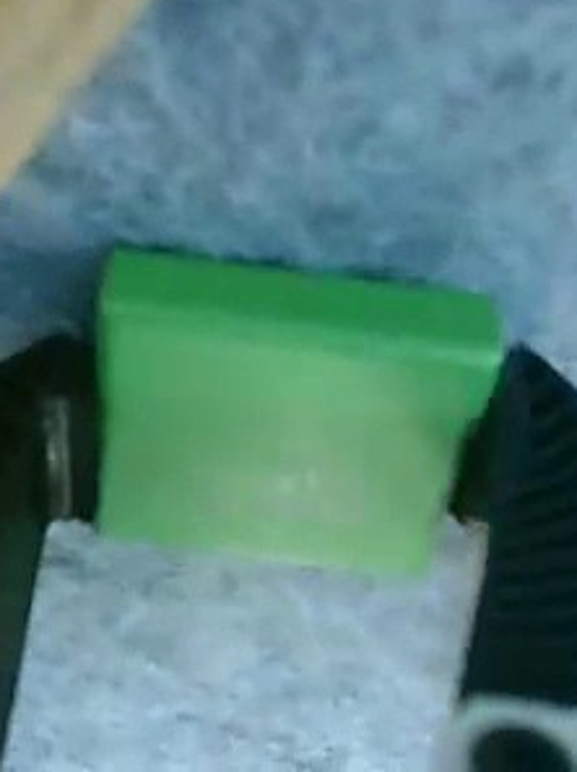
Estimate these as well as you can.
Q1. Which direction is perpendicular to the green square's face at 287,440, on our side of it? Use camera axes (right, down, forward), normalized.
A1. (-0.01, 0.74, -0.67)

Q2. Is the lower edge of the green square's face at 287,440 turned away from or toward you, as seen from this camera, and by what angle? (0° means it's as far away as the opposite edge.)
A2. away by 50 deg

